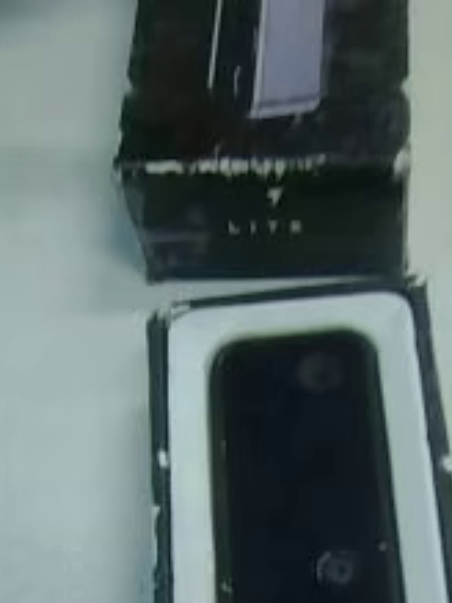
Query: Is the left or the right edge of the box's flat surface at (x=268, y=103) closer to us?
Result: right
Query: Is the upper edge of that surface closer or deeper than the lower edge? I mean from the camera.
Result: deeper
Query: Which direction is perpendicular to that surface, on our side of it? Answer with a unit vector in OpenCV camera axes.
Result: (-0.15, -0.65, -0.75)
